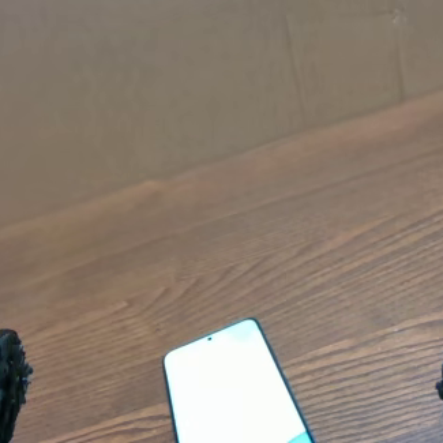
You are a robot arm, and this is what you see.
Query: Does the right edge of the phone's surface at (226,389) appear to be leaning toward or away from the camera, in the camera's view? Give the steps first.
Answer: Normal (right, down, forward): x=-0.30, y=-0.80, z=-0.51
Result: toward the camera
